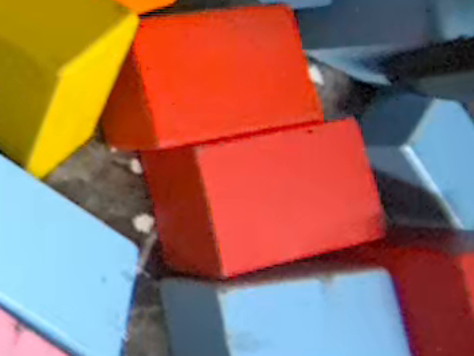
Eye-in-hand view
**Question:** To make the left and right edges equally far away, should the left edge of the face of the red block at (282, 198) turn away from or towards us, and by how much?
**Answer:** Turn it 56° away from us.

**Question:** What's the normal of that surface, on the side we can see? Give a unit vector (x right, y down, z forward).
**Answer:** (0.81, -0.03, -0.58)

